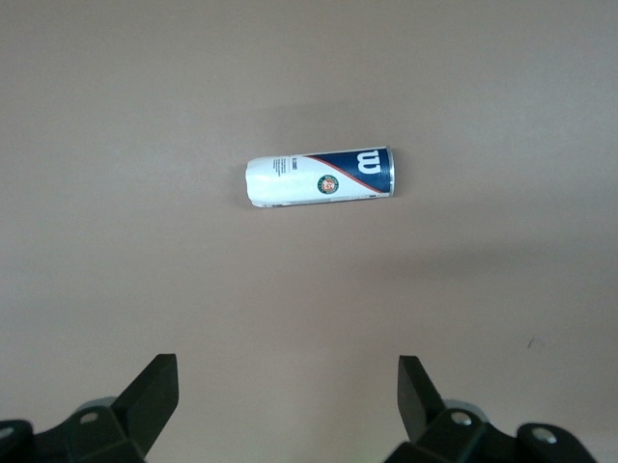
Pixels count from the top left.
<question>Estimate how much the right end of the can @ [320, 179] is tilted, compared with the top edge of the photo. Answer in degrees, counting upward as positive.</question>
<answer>5</answer>
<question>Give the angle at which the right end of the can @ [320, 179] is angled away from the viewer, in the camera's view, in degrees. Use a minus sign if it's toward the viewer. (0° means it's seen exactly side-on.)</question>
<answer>-2</answer>
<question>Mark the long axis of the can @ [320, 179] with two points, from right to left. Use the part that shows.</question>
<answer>[394, 173] and [246, 185]</answer>
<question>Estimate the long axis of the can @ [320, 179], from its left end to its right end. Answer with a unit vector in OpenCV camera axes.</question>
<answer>(0.99, -0.07, -0.07)</answer>
